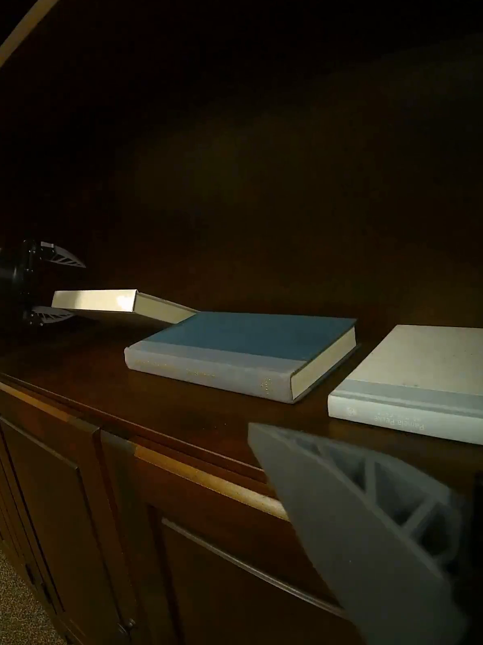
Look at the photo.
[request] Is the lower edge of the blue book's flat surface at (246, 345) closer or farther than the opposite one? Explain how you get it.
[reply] Normal (right, down, forward): x=-0.14, y=-0.95, z=-0.27
Result: closer
